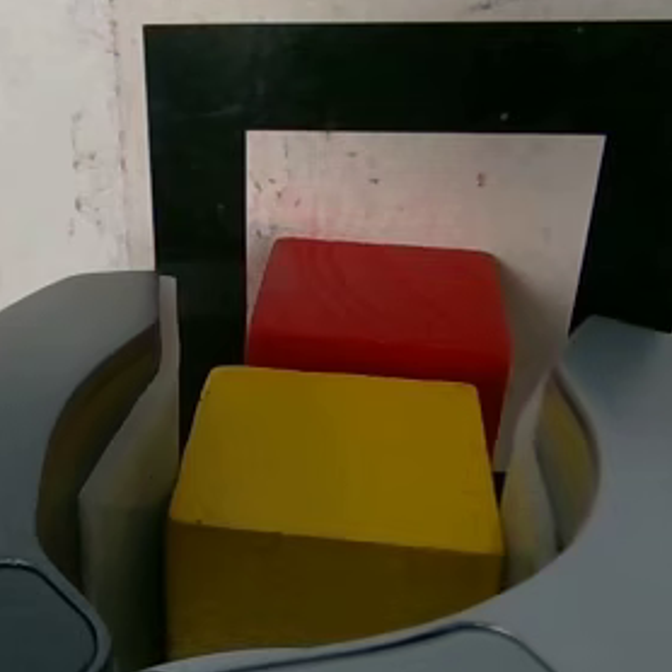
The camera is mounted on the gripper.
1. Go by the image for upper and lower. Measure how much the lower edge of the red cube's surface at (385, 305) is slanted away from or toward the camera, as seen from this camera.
65 degrees toward the camera
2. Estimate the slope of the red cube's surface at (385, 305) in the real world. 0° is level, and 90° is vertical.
90 degrees
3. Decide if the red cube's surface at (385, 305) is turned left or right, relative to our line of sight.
right
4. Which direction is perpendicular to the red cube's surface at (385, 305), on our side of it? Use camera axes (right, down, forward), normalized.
[0.07, -0.89, -0.45]
